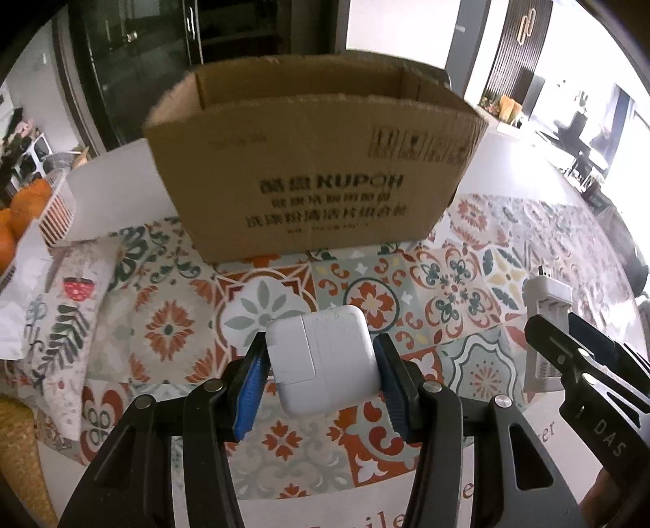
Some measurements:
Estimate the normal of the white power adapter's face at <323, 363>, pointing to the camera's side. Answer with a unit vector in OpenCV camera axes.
[0.06, -0.39, -0.92]
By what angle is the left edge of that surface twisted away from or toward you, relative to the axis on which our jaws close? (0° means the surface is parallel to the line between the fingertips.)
Toward by 2 deg
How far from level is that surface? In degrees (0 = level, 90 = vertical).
10 deg
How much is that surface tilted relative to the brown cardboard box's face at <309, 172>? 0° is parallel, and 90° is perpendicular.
82 deg
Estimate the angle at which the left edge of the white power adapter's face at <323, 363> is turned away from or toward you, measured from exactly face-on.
Toward by 3 deg
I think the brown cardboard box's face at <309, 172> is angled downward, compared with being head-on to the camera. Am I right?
Yep
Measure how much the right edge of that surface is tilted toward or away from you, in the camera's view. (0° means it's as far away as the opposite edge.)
Away by 10 deg
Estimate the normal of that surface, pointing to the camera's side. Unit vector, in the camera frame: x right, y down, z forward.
[0.18, 0.85, -0.50]
